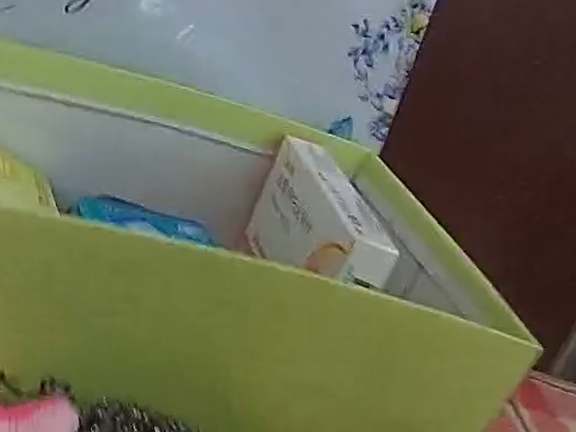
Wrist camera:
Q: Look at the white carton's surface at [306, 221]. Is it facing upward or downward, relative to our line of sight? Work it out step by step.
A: Normal (right, down, forward): (-0.88, -0.31, -0.35)
Result: Upward
